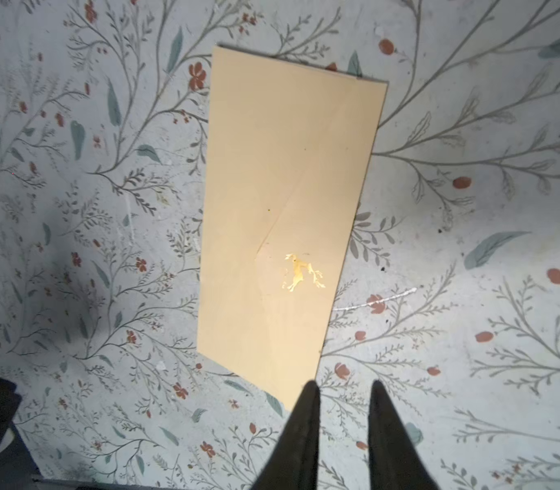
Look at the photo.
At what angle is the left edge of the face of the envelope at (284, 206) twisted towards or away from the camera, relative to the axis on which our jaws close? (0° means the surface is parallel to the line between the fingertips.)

Away from the camera by 21 degrees.

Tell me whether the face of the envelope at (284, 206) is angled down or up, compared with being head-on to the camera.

Down.

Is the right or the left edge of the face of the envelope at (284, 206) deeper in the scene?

The left edge.

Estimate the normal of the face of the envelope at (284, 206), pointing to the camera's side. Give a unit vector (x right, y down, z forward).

(-0.55, 0.25, -0.80)

